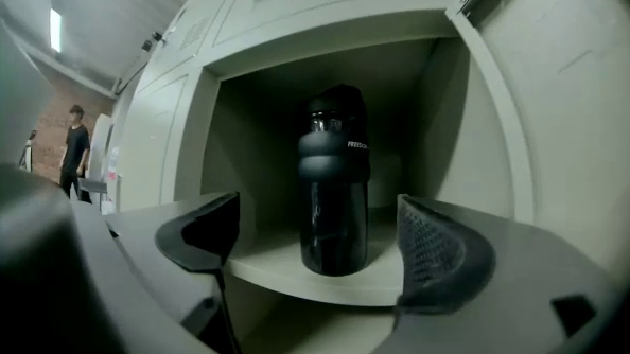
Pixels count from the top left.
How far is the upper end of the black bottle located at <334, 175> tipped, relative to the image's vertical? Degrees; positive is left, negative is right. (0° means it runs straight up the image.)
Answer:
0
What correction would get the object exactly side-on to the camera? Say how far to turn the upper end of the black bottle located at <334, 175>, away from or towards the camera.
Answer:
Turn it away from the camera by 4 degrees
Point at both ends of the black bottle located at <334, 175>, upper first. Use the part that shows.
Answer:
<332, 85> and <333, 276>
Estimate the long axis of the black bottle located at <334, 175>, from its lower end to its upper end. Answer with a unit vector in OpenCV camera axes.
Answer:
(0.01, -1.00, -0.06)
